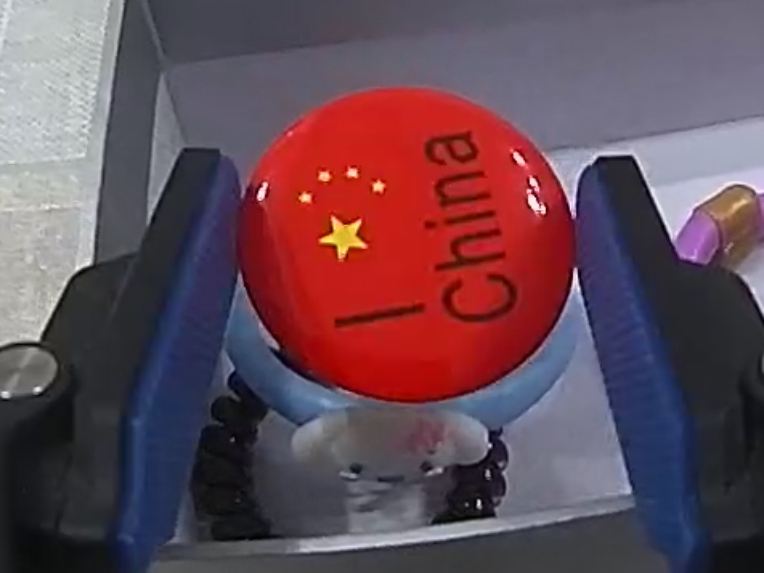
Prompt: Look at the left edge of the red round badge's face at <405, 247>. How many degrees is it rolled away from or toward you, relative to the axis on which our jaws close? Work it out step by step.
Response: Normal (right, down, forward): x=-0.03, y=-0.31, z=-0.95
Line between the fingertips: x=1.00, y=0.00, z=0.00
Result: 2 degrees away

